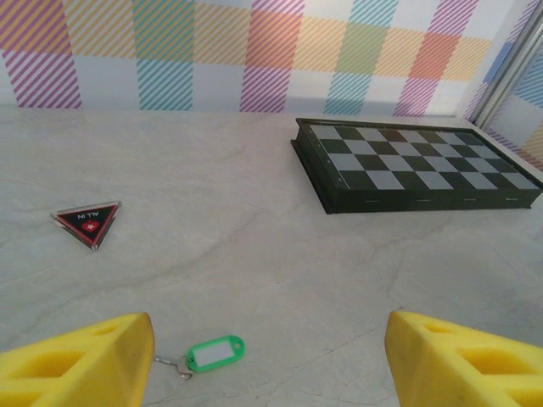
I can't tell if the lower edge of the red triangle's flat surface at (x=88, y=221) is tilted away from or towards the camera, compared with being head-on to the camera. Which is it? Towards.
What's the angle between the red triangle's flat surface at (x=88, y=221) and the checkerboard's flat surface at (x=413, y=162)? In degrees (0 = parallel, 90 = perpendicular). 1 degree.
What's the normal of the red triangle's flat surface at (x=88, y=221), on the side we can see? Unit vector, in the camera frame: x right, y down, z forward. (0.19, -0.73, -0.65)
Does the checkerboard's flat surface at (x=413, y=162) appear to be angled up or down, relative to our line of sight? Up.
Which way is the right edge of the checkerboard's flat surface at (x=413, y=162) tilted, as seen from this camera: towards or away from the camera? Away.
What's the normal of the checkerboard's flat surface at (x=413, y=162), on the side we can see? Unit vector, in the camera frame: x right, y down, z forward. (0.18, -0.75, -0.64)
